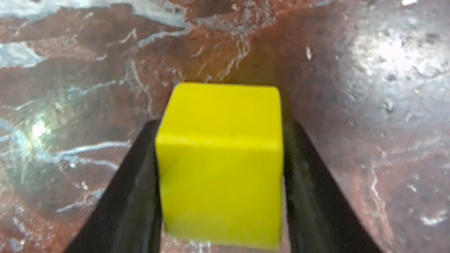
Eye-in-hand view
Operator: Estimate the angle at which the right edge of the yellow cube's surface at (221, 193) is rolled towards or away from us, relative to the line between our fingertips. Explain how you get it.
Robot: Normal (right, down, forward): x=-0.11, y=0.60, z=-0.80
Line between the fingertips: x=1.00, y=-0.01, z=0.00
Result: 6 degrees towards us
